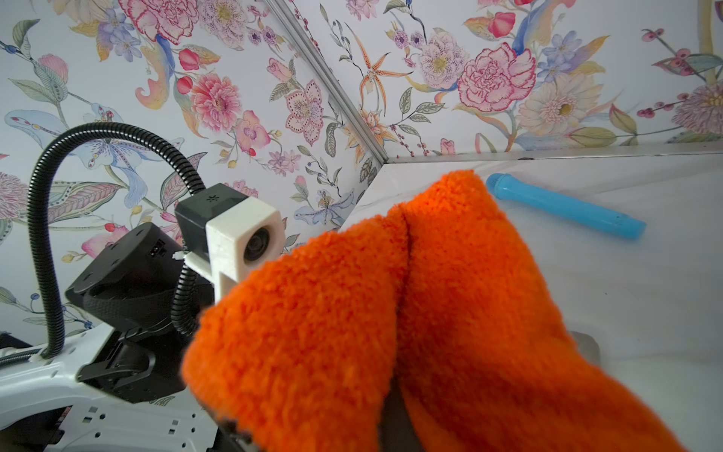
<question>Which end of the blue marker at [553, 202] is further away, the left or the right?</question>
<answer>Left</answer>
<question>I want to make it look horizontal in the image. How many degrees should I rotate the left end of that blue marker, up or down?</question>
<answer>Turn it down by 19°</answer>
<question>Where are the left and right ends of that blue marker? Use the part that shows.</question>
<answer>[487, 179] and [642, 233]</answer>
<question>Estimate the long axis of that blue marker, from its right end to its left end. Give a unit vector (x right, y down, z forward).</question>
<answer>(-0.49, -0.42, 0.76)</answer>
